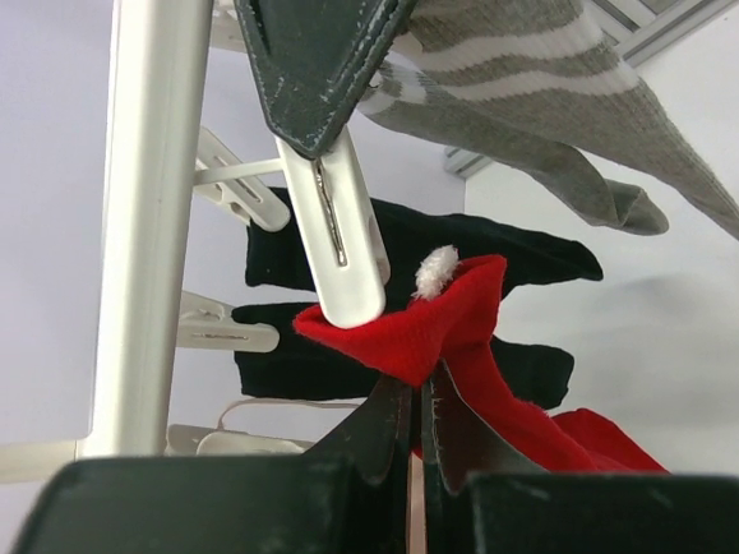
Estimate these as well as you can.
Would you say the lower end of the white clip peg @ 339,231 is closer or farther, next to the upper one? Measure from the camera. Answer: Farther.
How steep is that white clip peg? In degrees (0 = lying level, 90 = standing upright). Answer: 27°.
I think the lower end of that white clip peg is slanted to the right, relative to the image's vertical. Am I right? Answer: Yes.
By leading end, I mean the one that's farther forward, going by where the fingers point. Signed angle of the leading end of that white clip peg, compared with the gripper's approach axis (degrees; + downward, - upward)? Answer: -58
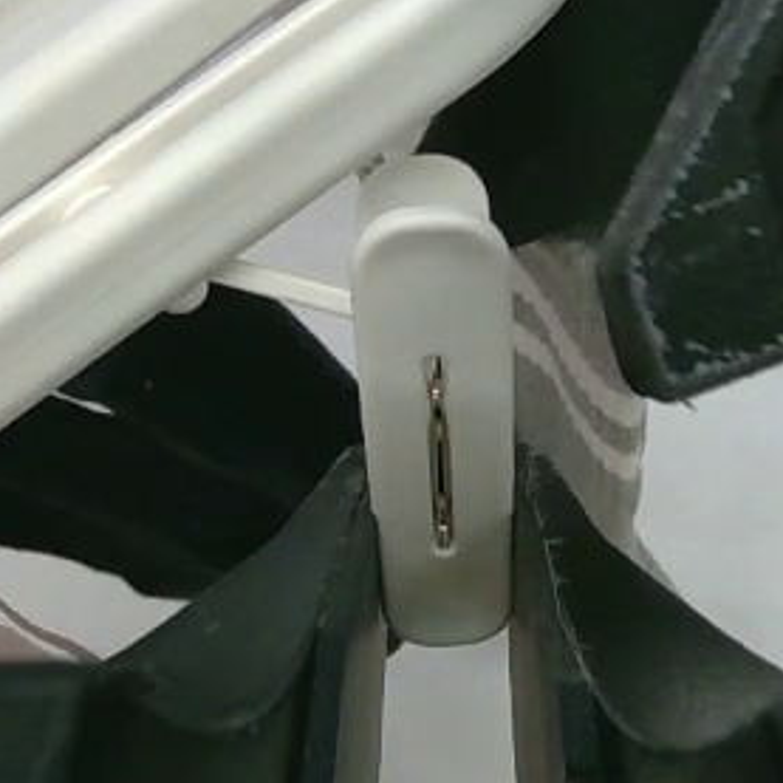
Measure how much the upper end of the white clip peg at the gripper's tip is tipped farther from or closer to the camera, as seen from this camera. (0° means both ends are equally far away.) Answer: 30° closer to the camera.
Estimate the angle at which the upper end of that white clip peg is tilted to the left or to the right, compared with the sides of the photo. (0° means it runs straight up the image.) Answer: 3° to the left.
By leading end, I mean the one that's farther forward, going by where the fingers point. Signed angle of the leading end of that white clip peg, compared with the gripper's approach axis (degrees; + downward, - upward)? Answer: -65
